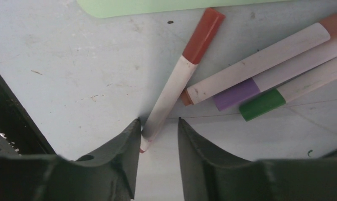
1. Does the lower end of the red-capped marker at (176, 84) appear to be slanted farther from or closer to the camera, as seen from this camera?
Farther
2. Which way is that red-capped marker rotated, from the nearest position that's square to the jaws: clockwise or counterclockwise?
CW
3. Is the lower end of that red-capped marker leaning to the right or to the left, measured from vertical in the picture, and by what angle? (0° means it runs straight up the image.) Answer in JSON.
{"direction": "left", "degrees": 29}
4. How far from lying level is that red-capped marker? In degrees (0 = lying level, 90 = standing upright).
2°
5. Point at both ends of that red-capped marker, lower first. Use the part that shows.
(138, 151) and (216, 11)
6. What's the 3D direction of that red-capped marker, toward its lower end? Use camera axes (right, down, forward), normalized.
[-0.43, 0.76, 0.49]
